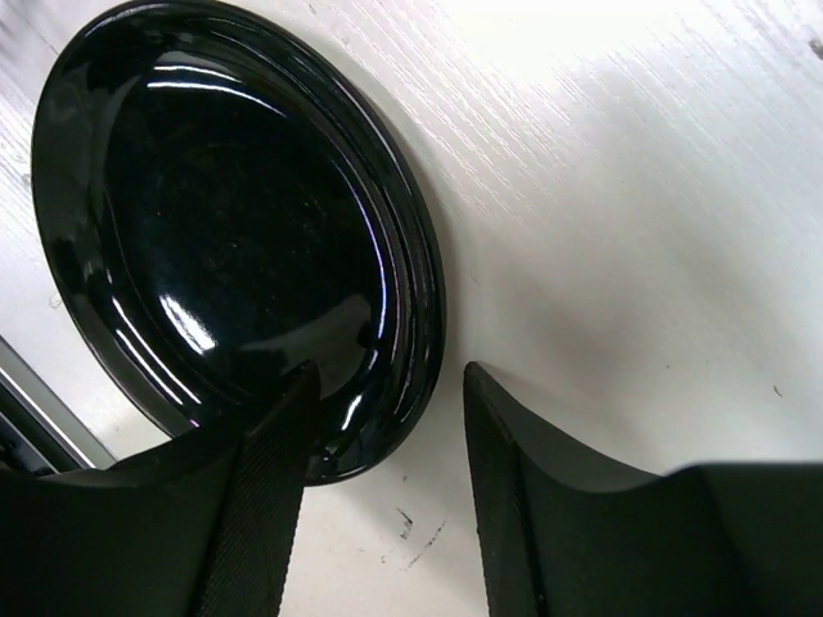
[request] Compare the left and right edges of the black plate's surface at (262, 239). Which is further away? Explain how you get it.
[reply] Normal (right, down, forward): x=-0.38, y=0.39, z=-0.84
Result: the left edge
